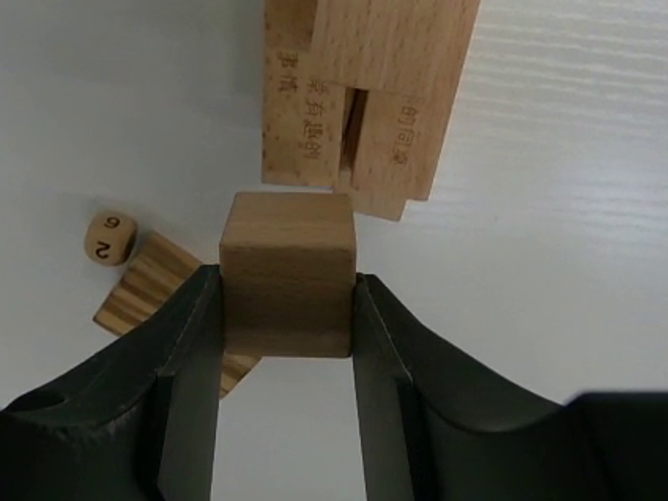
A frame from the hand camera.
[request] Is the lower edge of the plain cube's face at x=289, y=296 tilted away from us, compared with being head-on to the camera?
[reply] yes
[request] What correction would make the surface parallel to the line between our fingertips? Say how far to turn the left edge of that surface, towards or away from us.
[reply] turn it towards us by 4 degrees
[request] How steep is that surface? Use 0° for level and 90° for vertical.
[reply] 9 degrees
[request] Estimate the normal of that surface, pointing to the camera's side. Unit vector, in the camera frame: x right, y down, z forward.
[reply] [0.00, 0.41, -0.91]
